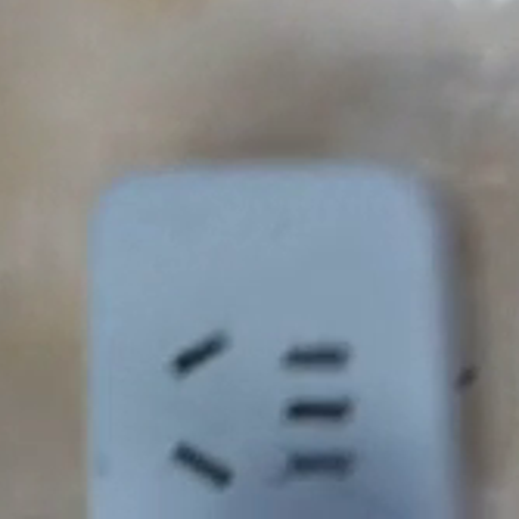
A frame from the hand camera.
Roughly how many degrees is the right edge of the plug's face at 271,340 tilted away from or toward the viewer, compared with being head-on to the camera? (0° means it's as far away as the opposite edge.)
13° toward
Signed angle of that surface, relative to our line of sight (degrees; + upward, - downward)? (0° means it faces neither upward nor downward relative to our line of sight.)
-4
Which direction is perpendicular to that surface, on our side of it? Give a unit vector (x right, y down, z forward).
x=-0.24, y=0.02, z=-0.97
